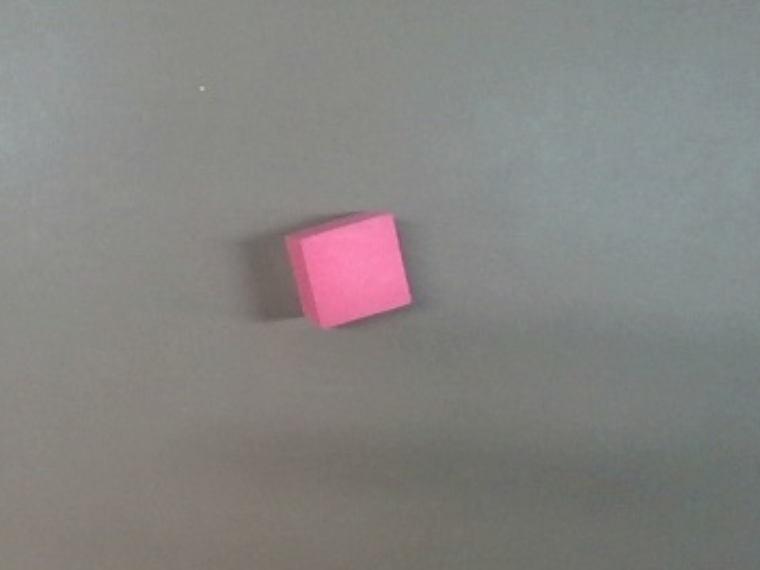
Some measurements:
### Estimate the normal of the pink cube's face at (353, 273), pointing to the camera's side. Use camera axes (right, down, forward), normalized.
x=0.23, y=0.08, z=-0.97

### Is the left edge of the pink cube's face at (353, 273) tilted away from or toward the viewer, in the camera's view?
Toward

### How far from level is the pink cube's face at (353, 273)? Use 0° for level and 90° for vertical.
1 degree

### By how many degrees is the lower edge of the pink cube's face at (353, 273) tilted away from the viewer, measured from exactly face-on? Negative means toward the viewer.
4

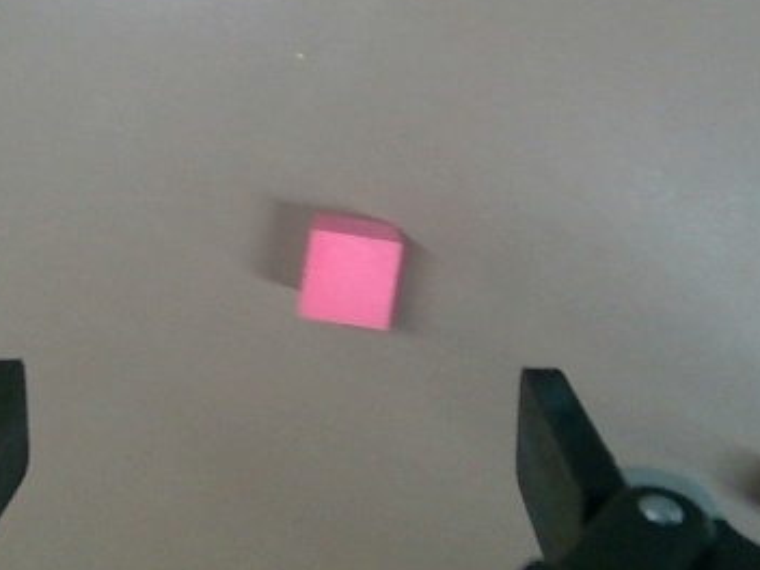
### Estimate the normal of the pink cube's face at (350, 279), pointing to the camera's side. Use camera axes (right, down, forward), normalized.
x=0.02, y=0.24, z=-0.97

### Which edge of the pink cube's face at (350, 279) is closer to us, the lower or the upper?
Upper

